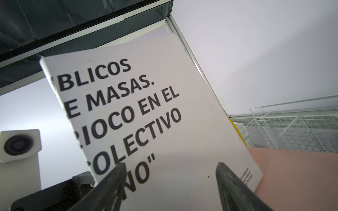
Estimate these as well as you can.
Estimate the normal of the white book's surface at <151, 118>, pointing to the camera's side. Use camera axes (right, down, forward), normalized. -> x=0.36, y=-0.30, z=-0.88
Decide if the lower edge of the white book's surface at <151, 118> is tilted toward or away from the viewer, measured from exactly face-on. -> toward
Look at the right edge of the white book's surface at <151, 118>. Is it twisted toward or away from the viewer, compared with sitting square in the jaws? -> away
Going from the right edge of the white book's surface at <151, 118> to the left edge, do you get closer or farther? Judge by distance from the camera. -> closer
